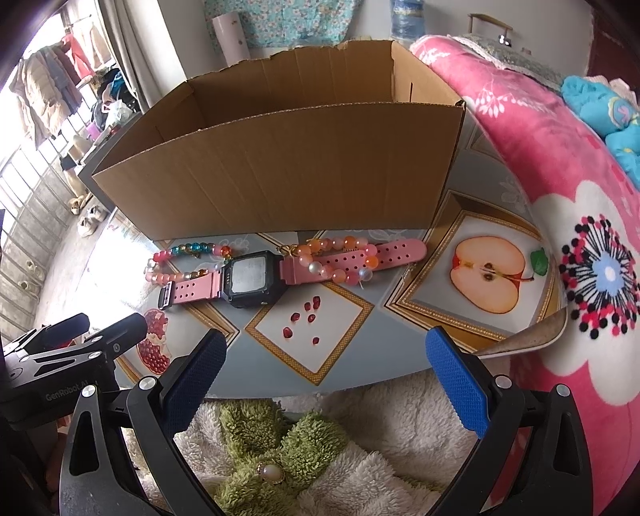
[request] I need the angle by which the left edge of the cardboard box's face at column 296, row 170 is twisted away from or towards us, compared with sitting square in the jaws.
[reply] away from us by 2°
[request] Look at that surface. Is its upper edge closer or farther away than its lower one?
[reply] closer
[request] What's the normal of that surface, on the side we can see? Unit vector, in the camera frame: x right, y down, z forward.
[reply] x=-0.05, y=0.90, z=-0.44
